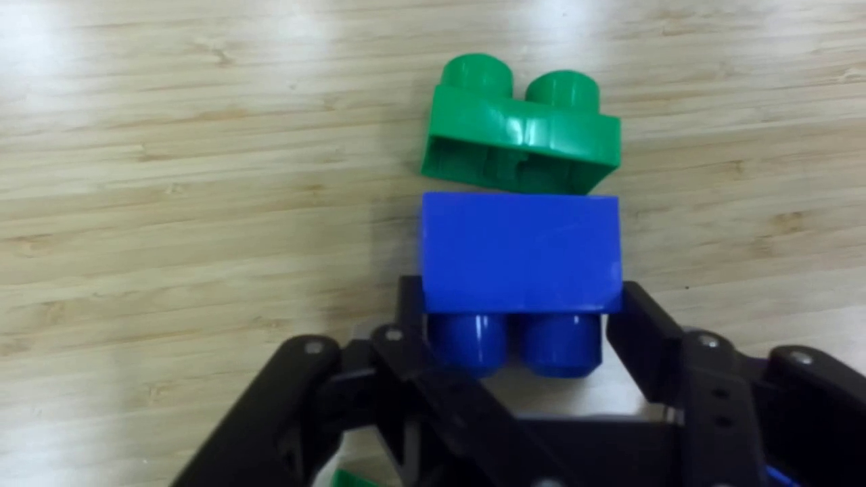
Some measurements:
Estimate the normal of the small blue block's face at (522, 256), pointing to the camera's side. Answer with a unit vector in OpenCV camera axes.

x=0.12, y=-0.09, z=-0.99

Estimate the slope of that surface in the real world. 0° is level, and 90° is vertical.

3°

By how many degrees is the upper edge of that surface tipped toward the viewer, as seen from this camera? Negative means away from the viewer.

-4

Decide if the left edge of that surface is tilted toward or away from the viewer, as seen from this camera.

toward

